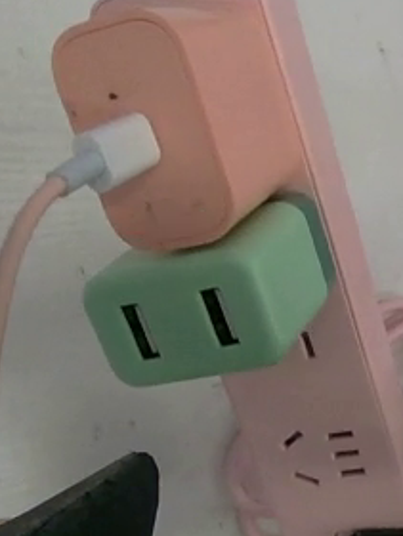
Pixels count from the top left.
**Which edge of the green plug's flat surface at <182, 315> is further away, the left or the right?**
Left

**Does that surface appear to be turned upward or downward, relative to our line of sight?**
Down

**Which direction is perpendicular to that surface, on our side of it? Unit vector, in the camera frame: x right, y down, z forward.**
x=-0.38, y=0.33, z=-0.86

